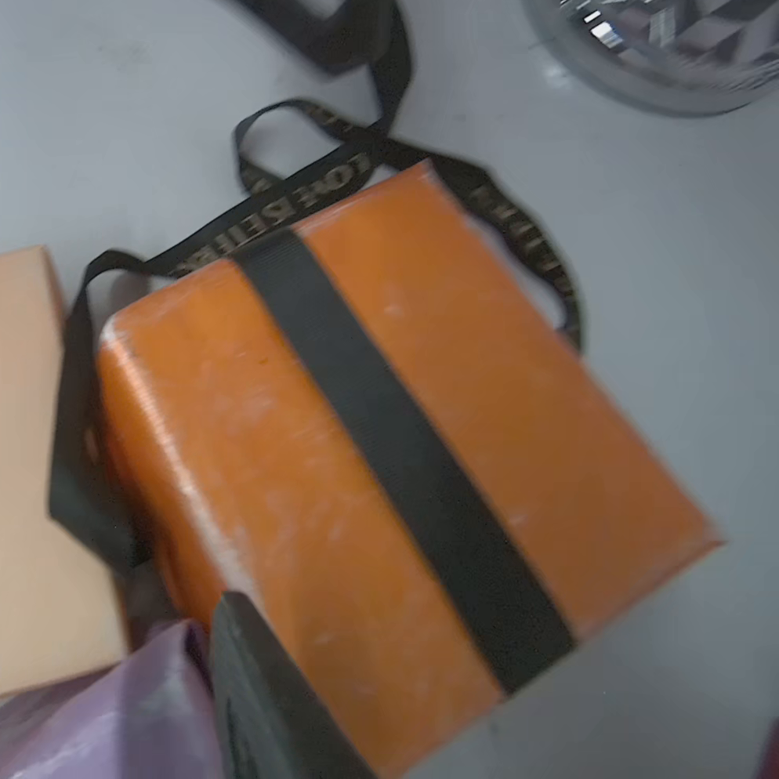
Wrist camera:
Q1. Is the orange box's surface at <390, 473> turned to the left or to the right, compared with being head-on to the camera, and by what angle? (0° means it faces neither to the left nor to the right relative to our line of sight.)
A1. right by 32 deg

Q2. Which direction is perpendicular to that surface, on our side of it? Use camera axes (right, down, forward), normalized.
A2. (0.52, -0.22, -0.82)

